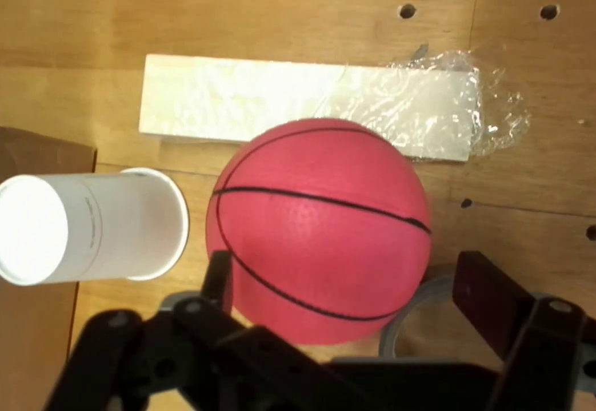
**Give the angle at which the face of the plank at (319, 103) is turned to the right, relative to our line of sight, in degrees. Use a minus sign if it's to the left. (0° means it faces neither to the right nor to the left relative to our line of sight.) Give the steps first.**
Normal (right, down, forward): (-0.14, 0.01, -0.99)
Result: -5

